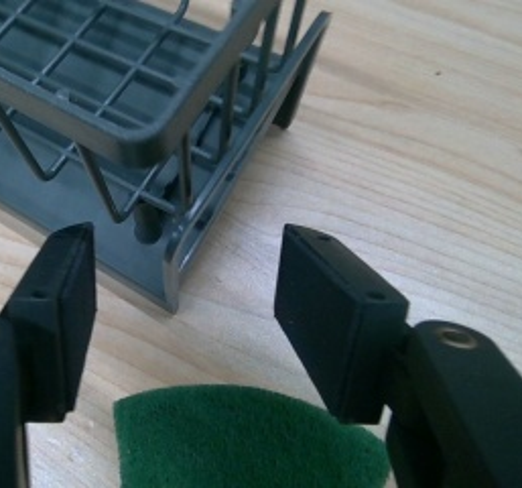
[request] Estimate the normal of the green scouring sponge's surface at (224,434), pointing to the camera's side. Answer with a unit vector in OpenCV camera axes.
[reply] (0.10, -0.37, -0.92)
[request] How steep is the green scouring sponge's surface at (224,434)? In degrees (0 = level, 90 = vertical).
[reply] 2°
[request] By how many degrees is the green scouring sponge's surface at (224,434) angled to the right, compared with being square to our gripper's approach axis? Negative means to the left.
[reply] -10
